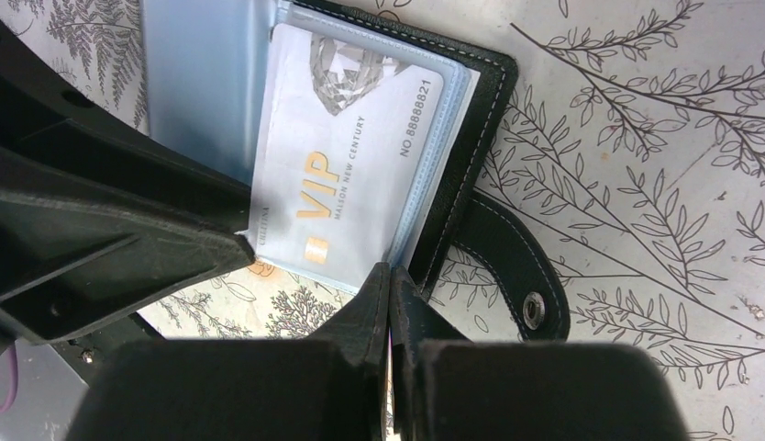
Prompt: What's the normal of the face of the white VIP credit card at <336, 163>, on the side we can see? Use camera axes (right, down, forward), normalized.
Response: [-0.28, 0.37, -0.89]

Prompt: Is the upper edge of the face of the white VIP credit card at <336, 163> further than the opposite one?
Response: no

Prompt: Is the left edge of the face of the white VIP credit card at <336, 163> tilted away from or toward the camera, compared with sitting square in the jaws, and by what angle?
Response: 14° away

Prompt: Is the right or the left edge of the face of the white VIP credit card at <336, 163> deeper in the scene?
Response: left

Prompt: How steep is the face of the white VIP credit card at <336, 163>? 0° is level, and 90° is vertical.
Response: 13°

